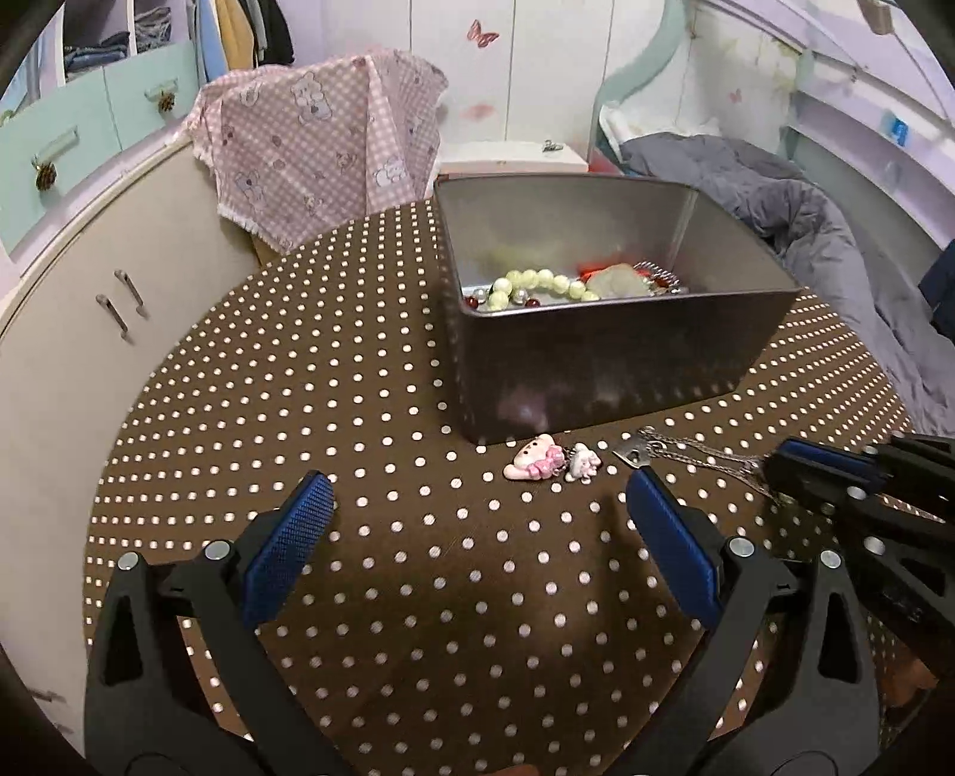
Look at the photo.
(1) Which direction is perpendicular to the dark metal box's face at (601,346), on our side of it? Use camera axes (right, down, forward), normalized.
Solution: x=0.17, y=0.79, z=-0.59
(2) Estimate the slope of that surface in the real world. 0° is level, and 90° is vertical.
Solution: 89 degrees
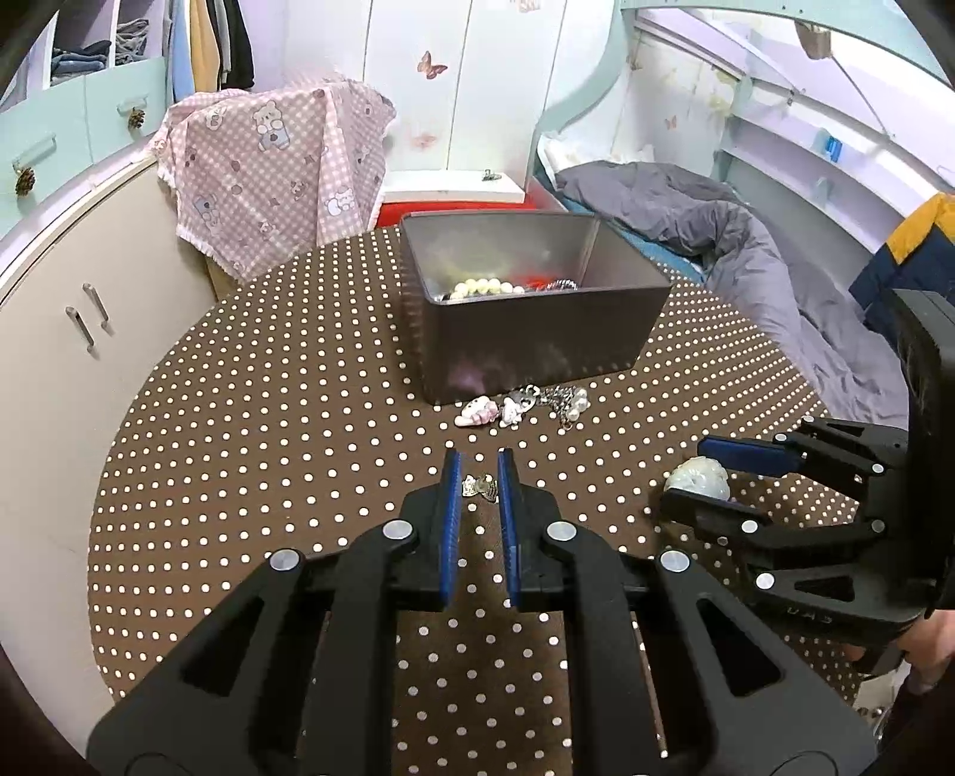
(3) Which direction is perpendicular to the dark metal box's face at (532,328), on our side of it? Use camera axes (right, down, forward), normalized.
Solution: x=0.30, y=0.74, z=-0.60
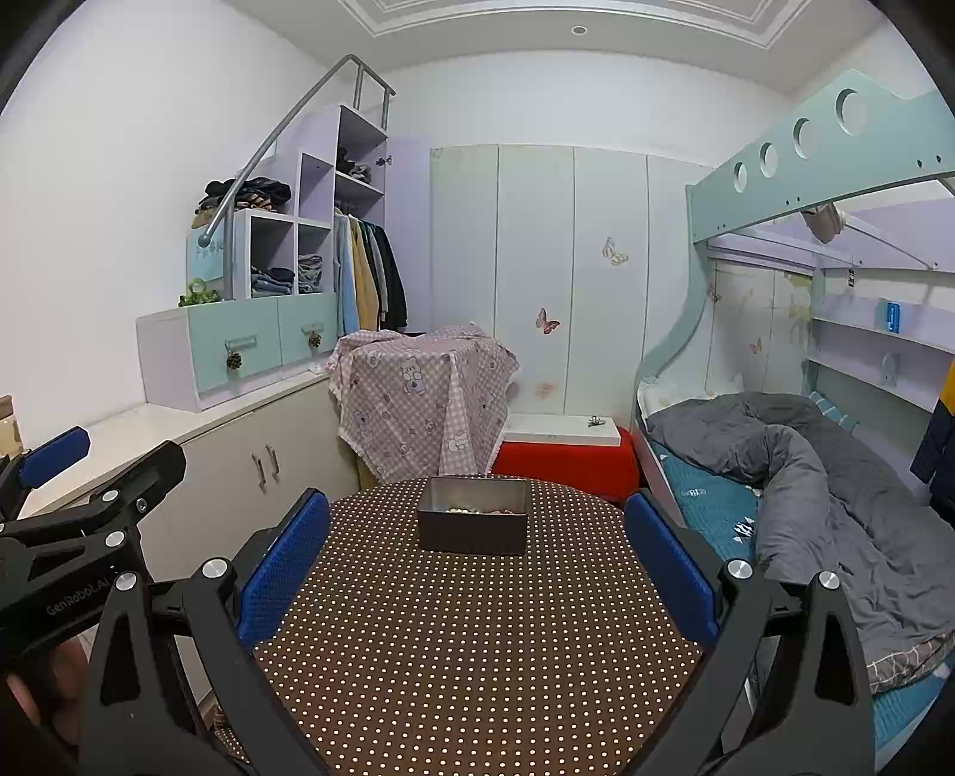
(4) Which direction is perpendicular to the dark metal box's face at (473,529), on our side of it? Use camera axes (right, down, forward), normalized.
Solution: x=-0.09, y=0.24, z=-0.97
